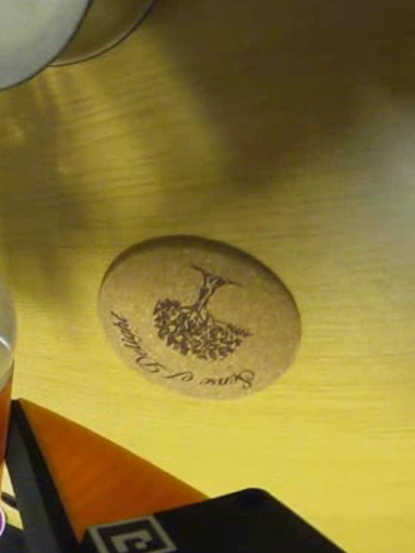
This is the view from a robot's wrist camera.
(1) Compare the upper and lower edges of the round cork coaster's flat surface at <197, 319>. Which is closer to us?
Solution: Upper.
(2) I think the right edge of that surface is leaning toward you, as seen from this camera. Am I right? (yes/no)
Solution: Yes.
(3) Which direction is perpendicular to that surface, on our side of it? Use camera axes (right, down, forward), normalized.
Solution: x=-0.26, y=0.55, z=-0.79
